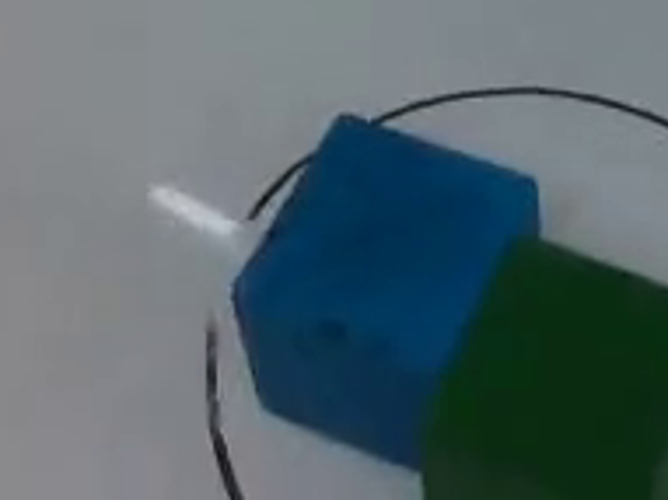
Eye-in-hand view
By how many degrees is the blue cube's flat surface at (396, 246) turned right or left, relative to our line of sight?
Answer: Left by 8°
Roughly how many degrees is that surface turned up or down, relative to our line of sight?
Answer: Up by 32°
